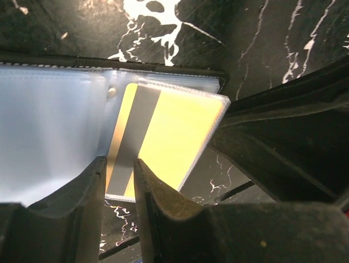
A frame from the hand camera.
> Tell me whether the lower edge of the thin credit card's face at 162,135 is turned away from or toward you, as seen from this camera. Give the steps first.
Normal (right, down, forward): x=0.25, y=0.58, z=-0.78
Result: Away
